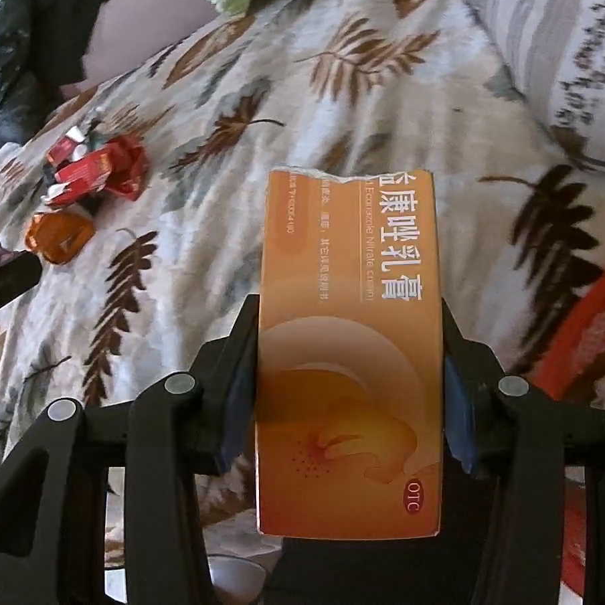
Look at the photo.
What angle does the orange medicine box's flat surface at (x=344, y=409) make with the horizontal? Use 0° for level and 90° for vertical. 27°
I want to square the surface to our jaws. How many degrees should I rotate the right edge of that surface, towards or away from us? Turn it away from us by 4°
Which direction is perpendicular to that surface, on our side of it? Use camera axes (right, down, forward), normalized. (-0.17, -0.04, -0.99)
